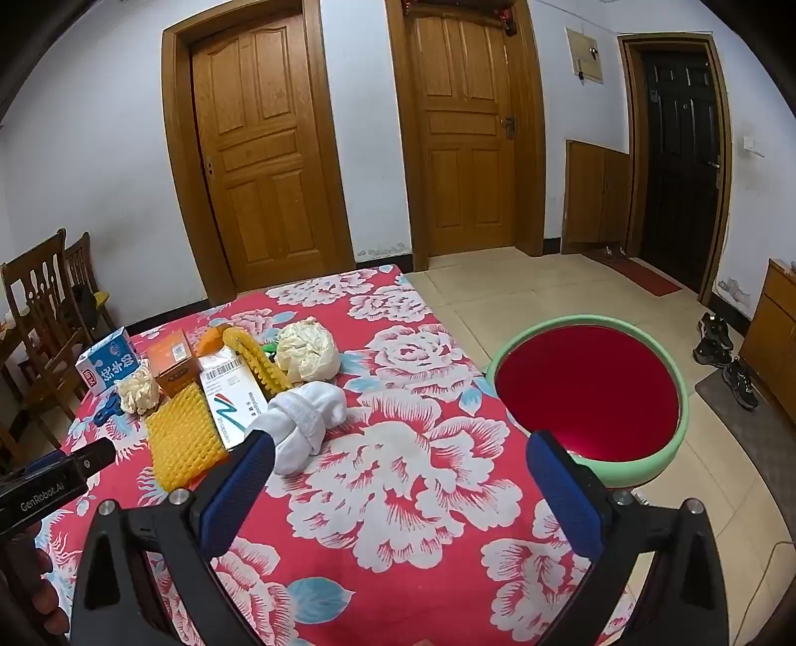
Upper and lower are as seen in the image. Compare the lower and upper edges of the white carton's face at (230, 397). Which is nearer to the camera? lower
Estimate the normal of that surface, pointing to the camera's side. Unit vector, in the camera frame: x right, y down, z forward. x=0.11, y=-0.74, z=-0.67
